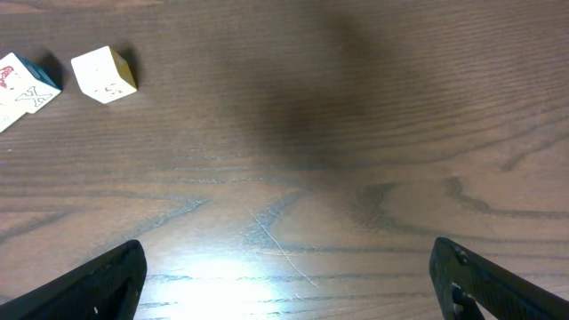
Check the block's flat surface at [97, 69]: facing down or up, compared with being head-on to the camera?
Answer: Up
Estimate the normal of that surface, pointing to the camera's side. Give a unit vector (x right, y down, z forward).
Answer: x=0.03, y=-0.11, z=-0.99
